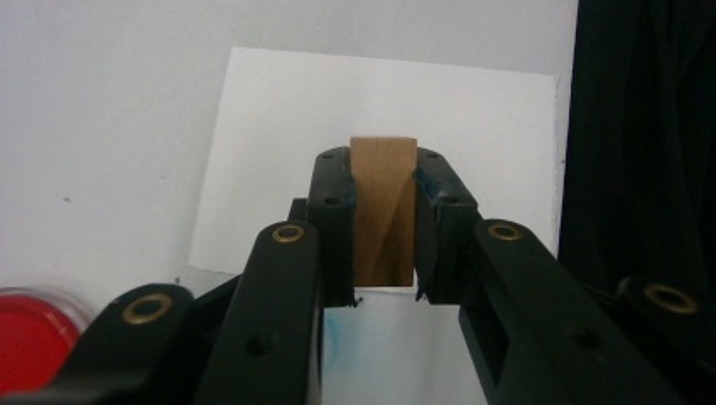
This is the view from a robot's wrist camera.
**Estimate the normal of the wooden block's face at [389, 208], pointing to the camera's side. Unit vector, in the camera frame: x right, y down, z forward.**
x=0.04, y=0.20, z=-0.98

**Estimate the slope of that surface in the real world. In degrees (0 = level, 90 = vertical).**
23°

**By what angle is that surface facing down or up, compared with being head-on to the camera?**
13° down

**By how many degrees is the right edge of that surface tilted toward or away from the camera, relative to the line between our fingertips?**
2° away

